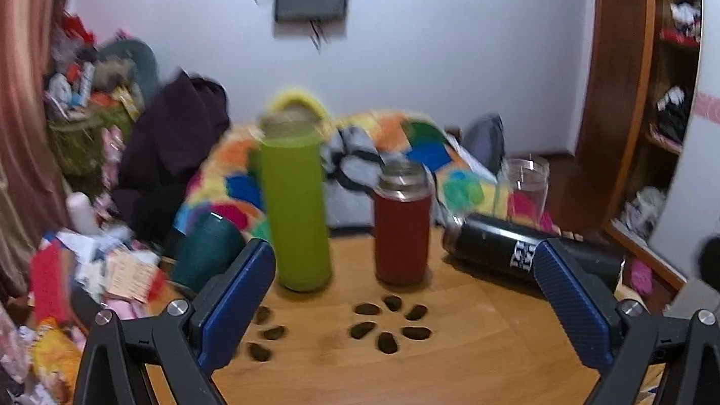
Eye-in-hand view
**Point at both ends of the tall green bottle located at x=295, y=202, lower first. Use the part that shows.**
x=308, y=291 and x=288, y=112

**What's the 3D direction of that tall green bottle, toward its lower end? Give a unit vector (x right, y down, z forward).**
x=0.03, y=0.91, z=0.41

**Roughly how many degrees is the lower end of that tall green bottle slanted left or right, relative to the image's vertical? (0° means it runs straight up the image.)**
Right by 7 degrees

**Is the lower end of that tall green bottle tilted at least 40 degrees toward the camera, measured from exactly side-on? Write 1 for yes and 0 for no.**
0

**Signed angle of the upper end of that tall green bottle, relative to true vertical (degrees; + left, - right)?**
0

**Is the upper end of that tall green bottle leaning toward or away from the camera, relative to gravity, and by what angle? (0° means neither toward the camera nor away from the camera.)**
Away by 3 degrees

